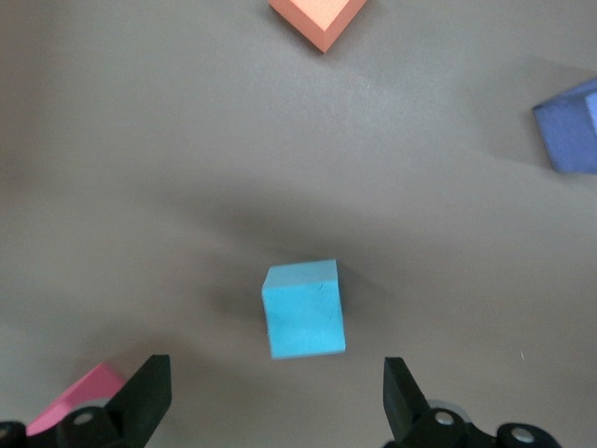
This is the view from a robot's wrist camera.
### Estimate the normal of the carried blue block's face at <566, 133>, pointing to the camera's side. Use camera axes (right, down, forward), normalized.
[-0.90, 0.41, 0.11]

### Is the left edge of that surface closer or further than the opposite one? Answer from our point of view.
Further

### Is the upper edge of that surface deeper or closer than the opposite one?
Closer

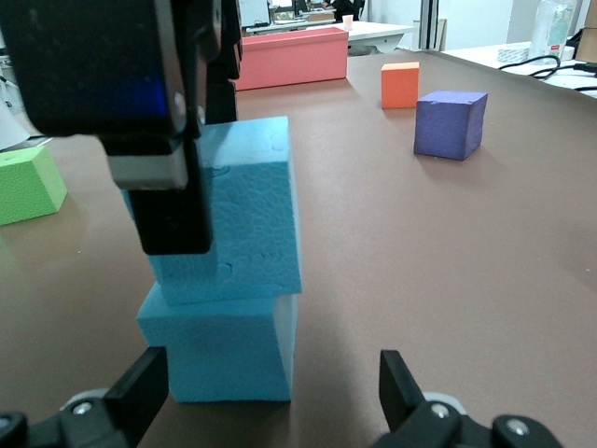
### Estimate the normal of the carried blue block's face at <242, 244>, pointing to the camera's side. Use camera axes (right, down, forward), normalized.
[-0.02, 0.51, -0.86]

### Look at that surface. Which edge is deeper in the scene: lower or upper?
Lower

